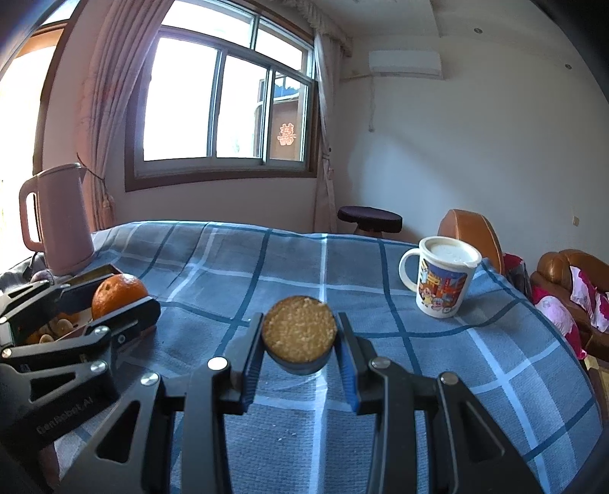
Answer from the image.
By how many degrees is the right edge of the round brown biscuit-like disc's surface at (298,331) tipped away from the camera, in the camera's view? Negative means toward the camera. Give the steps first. Normal (right, down, forward): x=-0.04, y=-0.68, z=-0.73
Result: -4
